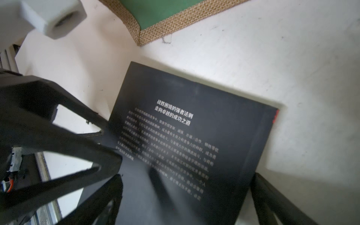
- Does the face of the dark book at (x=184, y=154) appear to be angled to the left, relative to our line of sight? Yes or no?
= yes
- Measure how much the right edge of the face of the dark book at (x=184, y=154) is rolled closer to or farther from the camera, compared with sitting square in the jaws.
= closer to the camera by 22 degrees
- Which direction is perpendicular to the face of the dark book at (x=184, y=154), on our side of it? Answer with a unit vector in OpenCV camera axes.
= [-0.39, -0.11, -0.91]
